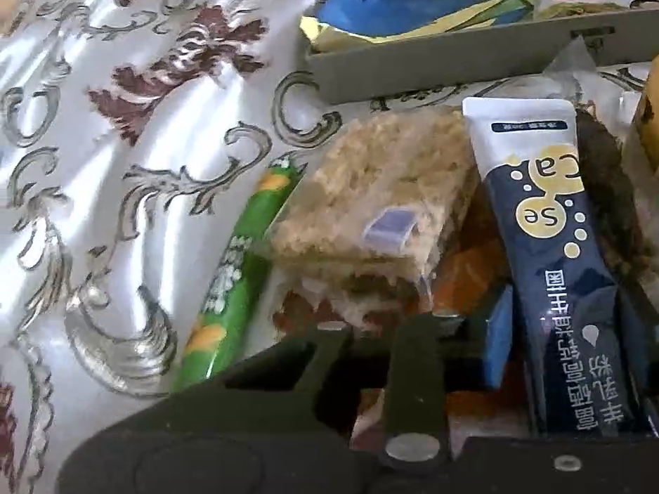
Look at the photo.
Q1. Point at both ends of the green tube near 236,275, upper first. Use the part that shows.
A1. 285,152 and 200,401

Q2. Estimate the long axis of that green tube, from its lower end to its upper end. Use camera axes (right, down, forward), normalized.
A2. x=0.22, y=-0.77, z=0.59

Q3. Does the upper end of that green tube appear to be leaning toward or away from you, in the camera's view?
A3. Away from me

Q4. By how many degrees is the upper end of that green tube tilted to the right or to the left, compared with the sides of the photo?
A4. To the right by 19°

